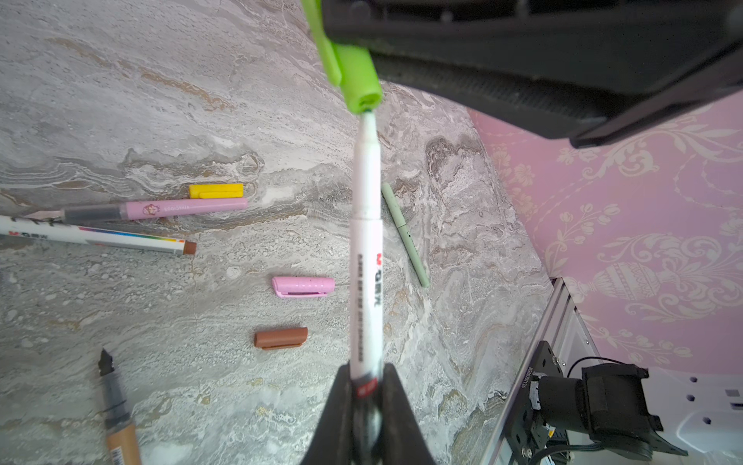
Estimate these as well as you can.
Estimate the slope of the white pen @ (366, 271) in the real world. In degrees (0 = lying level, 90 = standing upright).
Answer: 19°
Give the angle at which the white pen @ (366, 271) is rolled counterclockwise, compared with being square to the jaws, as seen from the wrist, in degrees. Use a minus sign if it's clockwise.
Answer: 0
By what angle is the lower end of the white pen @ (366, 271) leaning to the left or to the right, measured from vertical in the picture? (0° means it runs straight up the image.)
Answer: 0°
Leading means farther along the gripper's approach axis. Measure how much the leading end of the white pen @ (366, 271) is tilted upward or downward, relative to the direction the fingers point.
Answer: up by 64°
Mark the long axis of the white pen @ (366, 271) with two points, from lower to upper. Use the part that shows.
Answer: (366, 463) and (367, 111)
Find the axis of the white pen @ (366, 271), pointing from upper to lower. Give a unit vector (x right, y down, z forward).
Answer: x=0.00, y=1.00, z=0.02
